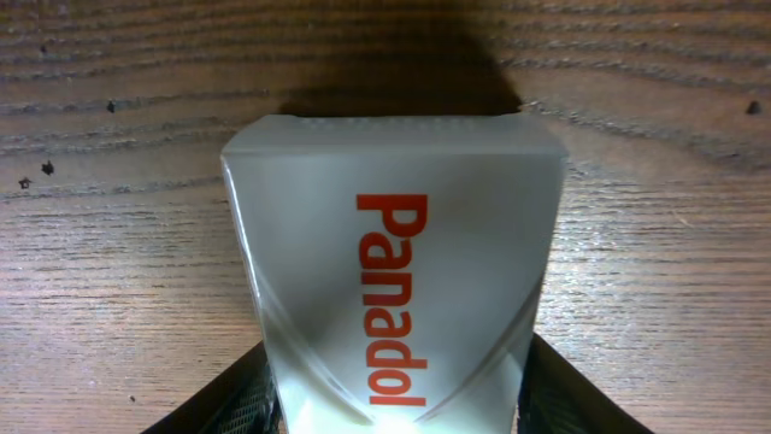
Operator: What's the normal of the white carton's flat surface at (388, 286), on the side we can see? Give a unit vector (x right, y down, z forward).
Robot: (-0.04, 0.43, -0.90)
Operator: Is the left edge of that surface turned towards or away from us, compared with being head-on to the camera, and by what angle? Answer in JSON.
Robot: {"direction": "away", "degrees": 2}
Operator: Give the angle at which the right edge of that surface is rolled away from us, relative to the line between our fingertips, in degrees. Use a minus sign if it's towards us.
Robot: -2
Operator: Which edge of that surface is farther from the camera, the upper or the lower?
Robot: lower
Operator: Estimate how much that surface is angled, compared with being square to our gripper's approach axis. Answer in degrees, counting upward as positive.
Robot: -1
